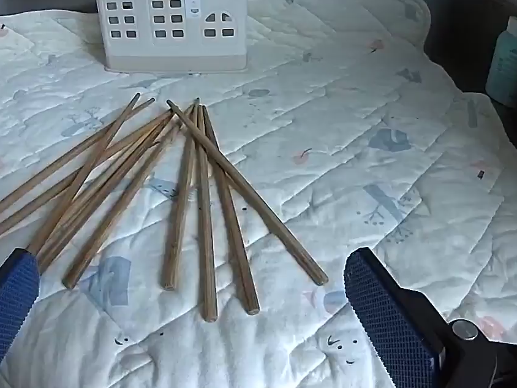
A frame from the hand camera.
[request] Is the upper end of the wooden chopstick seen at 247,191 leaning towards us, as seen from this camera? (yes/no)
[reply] No.
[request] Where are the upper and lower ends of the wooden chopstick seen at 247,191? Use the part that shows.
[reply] 168,100 and 325,283
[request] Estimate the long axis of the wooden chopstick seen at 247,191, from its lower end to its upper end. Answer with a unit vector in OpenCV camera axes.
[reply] (-0.55, -0.62, 0.57)
